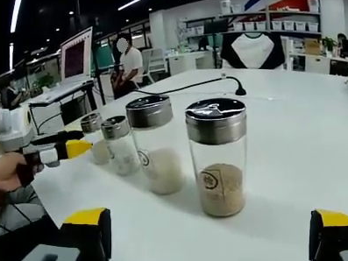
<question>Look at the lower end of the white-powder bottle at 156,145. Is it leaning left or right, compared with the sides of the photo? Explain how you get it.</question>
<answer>Ends: lower 170,193; upper 144,97
Result: Right</answer>
